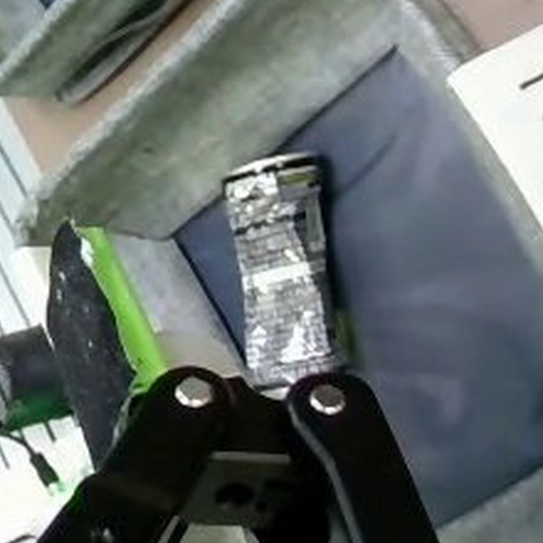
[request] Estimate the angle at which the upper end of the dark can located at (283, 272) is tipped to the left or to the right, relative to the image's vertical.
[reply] Left by 8 degrees.
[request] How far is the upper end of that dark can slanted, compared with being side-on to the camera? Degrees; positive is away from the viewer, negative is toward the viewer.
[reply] -6
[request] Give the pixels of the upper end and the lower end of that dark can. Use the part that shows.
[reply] (265, 157) and (296, 388)
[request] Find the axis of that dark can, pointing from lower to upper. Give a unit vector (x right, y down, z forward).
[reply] [-0.16, -0.98, -0.09]
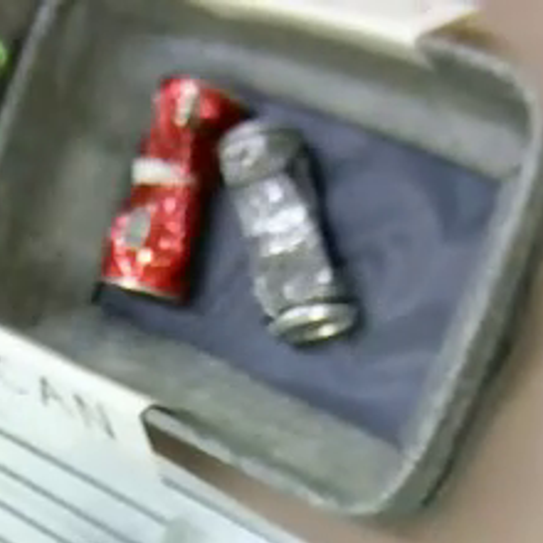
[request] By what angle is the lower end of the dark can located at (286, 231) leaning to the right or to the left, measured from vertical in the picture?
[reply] Right by 17 degrees.
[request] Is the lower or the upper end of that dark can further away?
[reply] Upper.
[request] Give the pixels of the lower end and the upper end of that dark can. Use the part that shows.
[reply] (317, 343) and (250, 121)
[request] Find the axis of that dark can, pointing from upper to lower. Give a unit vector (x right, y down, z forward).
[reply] [0.25, 0.94, -0.22]
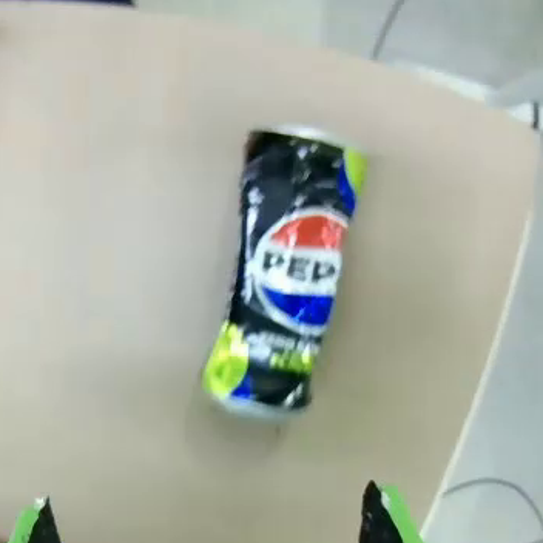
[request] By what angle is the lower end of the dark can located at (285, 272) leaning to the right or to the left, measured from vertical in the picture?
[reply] Left by 12 degrees.
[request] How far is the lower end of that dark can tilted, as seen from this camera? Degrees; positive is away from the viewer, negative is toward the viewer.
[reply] -1
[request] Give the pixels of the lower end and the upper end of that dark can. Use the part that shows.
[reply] (253, 414) and (313, 129)
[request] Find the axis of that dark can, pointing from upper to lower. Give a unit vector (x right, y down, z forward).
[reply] [-0.21, 0.98, -0.01]
